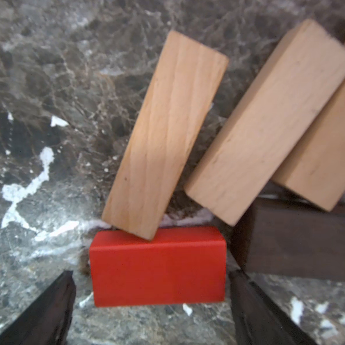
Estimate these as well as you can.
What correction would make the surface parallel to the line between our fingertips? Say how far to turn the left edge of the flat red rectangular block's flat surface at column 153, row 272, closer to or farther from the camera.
0°
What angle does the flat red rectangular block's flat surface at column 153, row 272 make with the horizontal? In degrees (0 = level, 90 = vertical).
1°
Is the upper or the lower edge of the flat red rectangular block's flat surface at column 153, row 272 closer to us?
the upper edge
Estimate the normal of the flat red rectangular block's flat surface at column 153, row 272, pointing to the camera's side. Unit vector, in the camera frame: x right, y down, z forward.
(0.10, 0.19, -0.98)
